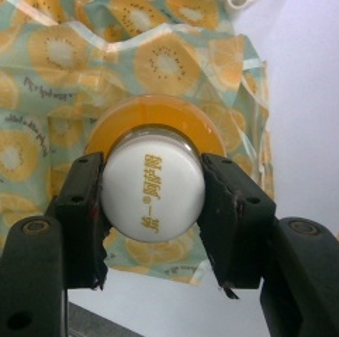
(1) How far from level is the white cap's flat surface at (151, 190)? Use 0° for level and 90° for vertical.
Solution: 3 degrees.
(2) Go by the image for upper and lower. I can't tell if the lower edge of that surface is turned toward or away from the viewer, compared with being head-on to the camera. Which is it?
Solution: Away.
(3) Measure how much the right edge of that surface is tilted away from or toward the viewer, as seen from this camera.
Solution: 0 degrees.
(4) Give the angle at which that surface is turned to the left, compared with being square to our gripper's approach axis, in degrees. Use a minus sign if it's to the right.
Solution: 5
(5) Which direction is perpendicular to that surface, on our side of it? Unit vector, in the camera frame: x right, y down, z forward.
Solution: [0.06, 0.21, -0.98]
